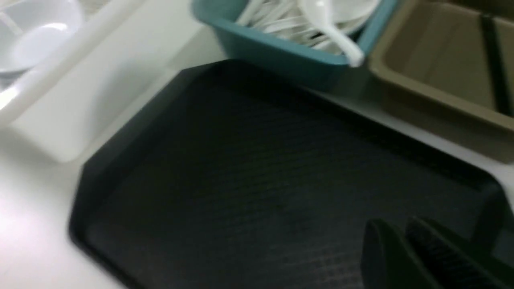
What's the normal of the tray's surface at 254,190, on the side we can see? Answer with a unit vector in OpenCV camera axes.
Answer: (-0.06, -0.55, -0.83)
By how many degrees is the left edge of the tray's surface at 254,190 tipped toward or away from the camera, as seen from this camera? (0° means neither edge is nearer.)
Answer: 4° away from the camera
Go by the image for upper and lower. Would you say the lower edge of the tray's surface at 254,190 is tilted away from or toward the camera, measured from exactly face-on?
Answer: Toward the camera
